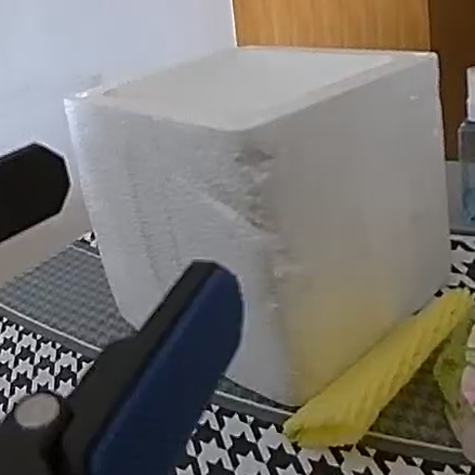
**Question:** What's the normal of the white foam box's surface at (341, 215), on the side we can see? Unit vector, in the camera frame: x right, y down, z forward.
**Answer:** x=0.67, y=0.19, z=-0.71

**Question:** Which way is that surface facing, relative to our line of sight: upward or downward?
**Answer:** Downward.

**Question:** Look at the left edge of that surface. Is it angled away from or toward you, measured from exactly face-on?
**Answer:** Toward me.

